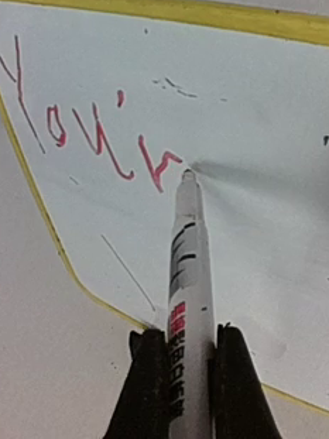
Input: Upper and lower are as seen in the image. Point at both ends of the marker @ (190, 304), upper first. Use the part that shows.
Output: (189, 170) and (191, 438)
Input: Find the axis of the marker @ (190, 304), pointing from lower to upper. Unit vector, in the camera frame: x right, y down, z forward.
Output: [0.04, -0.54, 0.84]
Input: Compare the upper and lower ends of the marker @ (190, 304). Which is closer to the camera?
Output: The lower end.
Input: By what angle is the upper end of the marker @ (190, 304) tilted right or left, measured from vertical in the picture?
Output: 0 degrees.
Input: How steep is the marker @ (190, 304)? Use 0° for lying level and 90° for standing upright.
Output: 33 degrees.
